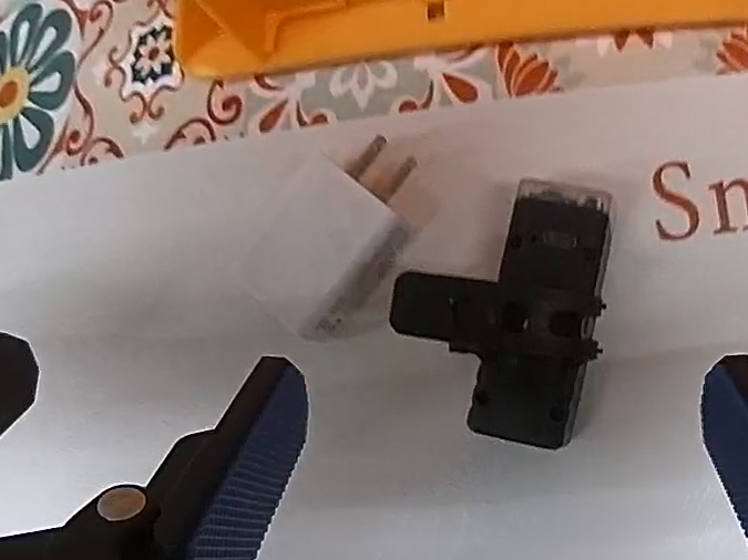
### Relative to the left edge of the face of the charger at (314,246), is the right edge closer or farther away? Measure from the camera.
Closer

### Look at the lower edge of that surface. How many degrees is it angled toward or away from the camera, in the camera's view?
9° toward

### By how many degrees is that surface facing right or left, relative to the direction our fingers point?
11° left

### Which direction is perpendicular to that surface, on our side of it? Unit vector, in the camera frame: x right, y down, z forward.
[-0.34, -0.09, -0.94]

